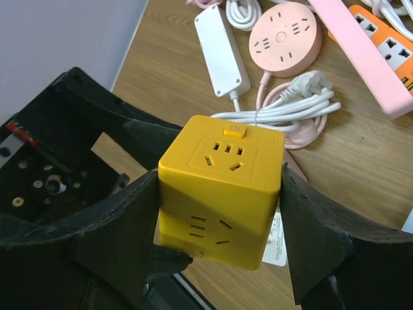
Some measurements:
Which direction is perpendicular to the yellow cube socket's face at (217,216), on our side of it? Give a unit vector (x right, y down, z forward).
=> [-0.25, 0.52, -0.82]
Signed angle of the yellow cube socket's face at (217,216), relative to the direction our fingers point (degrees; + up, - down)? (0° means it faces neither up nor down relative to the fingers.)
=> 21
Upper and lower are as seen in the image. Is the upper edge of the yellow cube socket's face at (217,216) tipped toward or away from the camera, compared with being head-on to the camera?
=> Toward the camera.
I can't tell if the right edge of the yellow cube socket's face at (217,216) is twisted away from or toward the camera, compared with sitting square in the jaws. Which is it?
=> Toward the camera.
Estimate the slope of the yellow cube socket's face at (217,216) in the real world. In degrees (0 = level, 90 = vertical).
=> 41 degrees.
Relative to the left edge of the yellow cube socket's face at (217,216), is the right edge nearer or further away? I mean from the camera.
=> Nearer.
